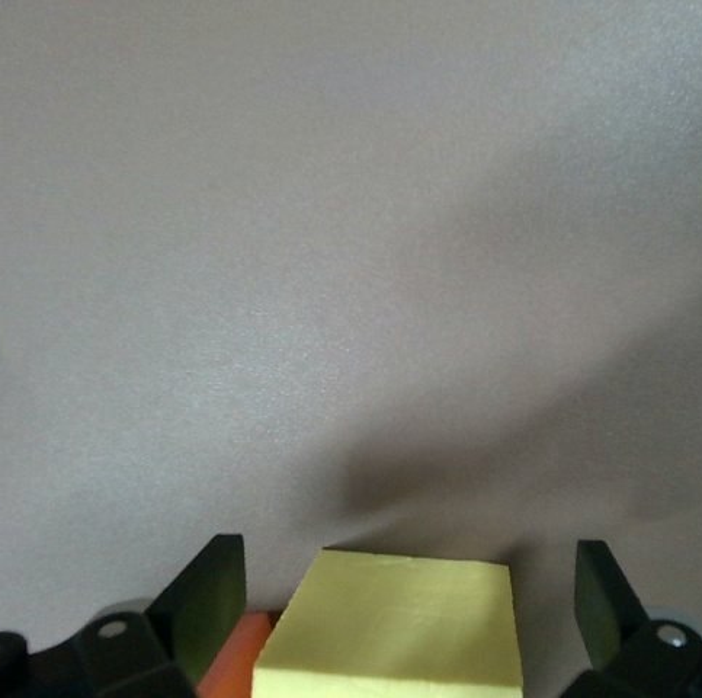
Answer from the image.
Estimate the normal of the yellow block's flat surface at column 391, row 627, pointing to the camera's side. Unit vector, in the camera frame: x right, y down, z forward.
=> x=0.04, y=-0.99, z=-0.14
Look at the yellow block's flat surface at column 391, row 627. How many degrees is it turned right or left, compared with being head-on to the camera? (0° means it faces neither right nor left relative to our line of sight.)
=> right by 3°
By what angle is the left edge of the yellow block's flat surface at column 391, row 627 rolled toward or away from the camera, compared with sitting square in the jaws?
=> toward by 5°
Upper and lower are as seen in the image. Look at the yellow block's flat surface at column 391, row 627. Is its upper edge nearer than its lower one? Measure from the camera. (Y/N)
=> N
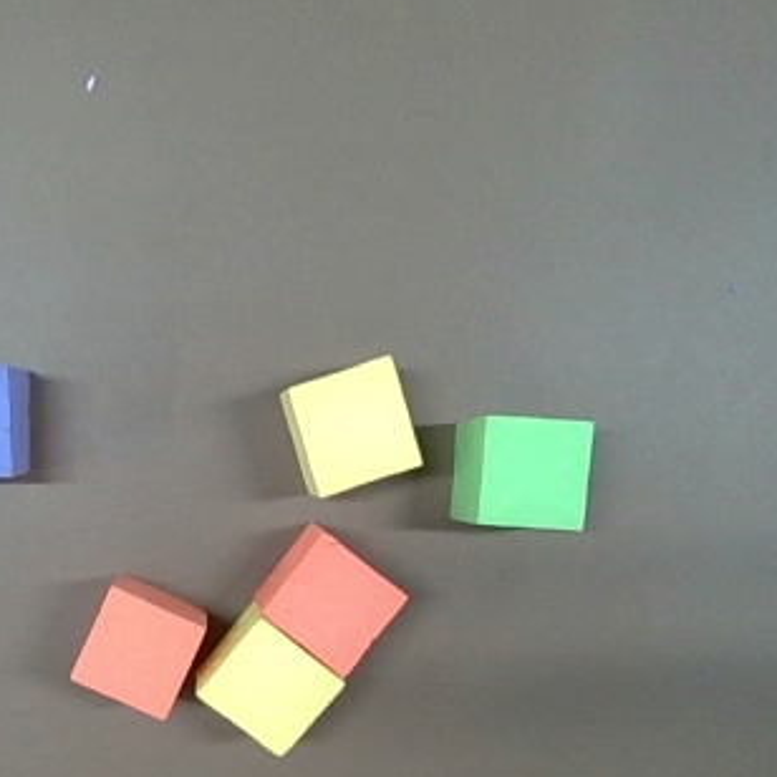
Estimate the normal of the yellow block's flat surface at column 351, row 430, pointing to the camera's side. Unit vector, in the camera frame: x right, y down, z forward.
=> x=0.19, y=-0.04, z=-0.98
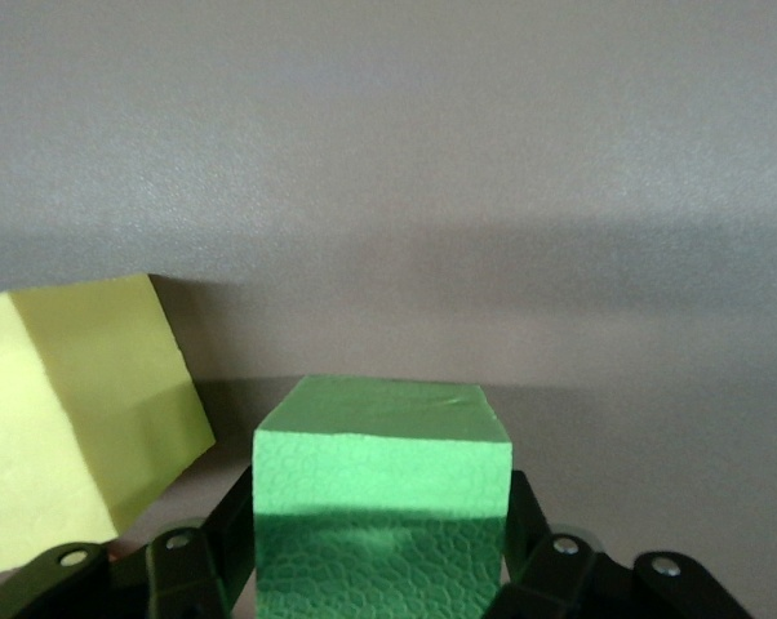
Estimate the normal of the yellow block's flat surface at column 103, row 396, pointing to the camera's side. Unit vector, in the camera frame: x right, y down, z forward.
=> x=0.95, y=-0.31, z=-0.11
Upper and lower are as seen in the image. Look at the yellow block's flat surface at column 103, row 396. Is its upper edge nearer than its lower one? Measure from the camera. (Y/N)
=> N
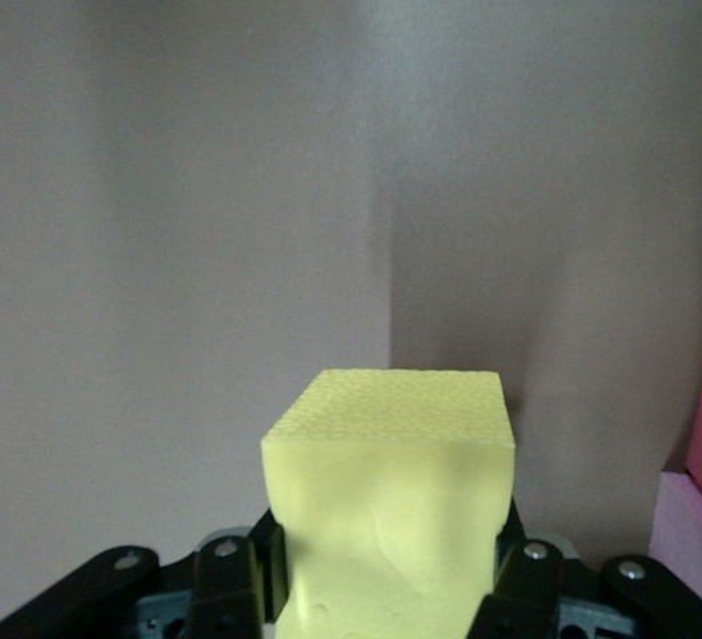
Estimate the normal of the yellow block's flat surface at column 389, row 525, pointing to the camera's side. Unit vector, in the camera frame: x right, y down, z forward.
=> x=-0.19, y=0.23, z=-0.95
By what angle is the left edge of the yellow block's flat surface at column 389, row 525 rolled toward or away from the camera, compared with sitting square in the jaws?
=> away by 3°
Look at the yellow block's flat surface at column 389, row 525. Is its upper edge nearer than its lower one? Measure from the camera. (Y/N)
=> Y
